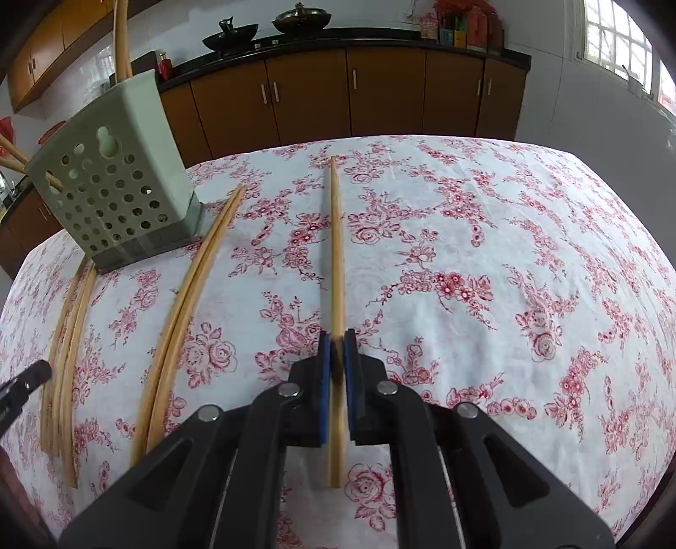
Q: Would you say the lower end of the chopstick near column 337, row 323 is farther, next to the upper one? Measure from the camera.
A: no
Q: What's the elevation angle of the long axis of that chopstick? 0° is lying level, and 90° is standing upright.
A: 1°
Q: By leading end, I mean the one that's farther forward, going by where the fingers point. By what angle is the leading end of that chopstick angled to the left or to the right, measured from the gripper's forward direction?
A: 1° to the left
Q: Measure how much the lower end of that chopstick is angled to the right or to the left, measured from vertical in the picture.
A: 1° to the right
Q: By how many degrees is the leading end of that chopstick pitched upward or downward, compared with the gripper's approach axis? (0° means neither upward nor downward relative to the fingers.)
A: 36° upward
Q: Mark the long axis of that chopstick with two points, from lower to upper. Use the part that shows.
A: column 339, row 487 and column 335, row 156
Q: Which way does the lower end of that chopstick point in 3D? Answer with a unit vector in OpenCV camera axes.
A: [0.01, 0.77, -0.64]
